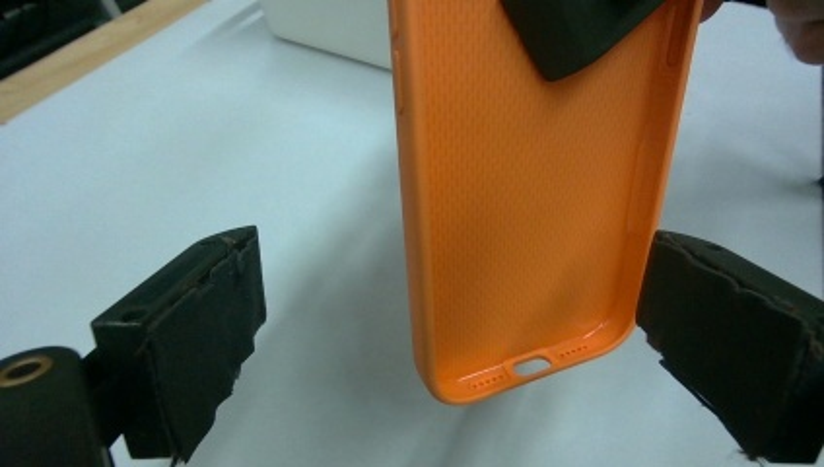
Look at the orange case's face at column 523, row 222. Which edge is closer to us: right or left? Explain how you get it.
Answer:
Normal (right, down, forward): x=0.32, y=0.34, z=-0.89
Result: the left edge
